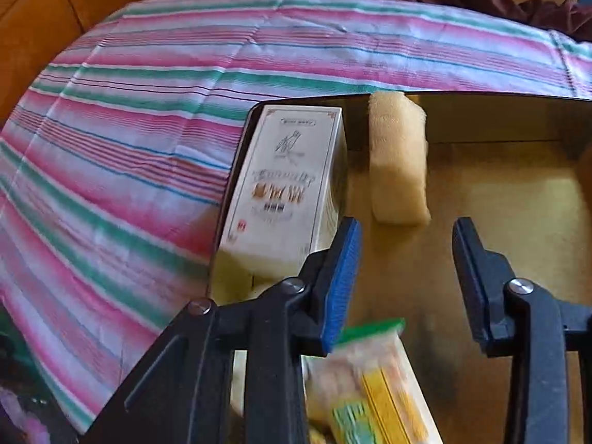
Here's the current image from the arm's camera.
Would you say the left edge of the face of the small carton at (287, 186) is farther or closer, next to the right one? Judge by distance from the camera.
farther

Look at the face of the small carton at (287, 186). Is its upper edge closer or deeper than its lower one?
deeper

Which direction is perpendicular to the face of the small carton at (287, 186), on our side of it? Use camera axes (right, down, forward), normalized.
(-0.25, -0.36, -0.90)

